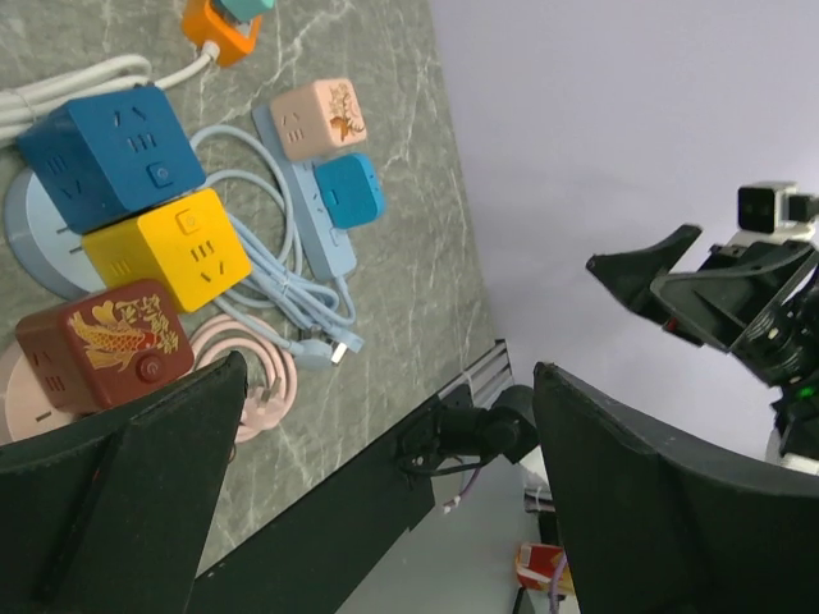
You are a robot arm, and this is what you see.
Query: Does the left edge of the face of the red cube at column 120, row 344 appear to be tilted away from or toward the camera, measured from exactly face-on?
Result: toward the camera
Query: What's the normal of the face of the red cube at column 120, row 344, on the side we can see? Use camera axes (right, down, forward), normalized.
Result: x=0.85, y=-0.13, z=-0.52
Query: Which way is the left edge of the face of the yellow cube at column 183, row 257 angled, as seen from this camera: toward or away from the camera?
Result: toward the camera
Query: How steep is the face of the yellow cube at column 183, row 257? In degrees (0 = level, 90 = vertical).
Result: 1 degree
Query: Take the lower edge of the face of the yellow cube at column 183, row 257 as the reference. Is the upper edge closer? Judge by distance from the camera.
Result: no
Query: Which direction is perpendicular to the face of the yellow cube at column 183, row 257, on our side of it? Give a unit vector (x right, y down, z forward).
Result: x=0.85, y=-0.10, z=-0.51
